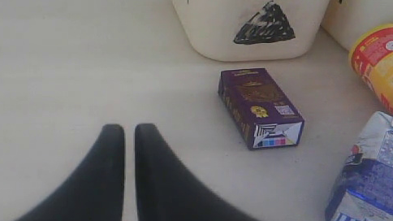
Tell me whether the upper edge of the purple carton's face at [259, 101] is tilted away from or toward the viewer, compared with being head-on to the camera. Away from the viewer.
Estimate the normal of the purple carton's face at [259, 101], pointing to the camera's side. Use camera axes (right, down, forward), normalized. (0.05, -0.80, -0.60)
